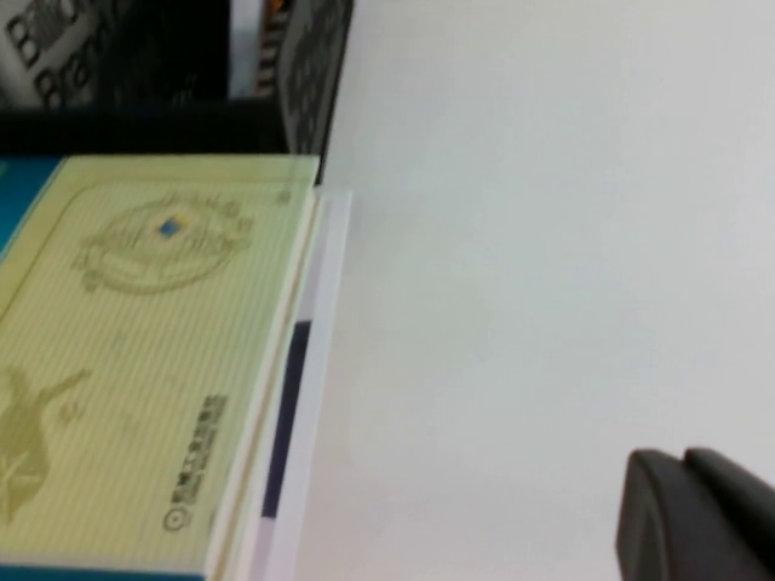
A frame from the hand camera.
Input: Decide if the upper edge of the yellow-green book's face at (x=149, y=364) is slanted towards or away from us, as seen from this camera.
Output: Away
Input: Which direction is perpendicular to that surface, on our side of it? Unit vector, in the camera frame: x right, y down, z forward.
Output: [-0.03, -0.68, -0.74]
